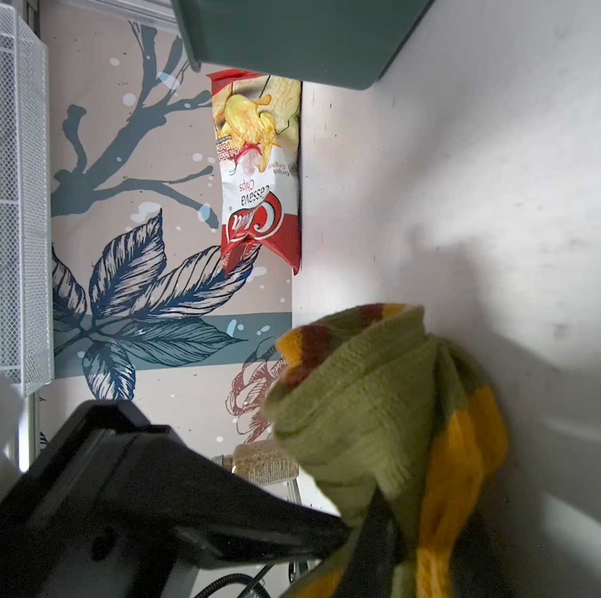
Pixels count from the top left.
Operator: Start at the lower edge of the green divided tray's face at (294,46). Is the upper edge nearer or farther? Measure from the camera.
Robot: Nearer.
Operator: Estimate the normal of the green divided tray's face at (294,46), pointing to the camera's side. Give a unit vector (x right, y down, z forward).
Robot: (0.07, 1.00, 0.07)
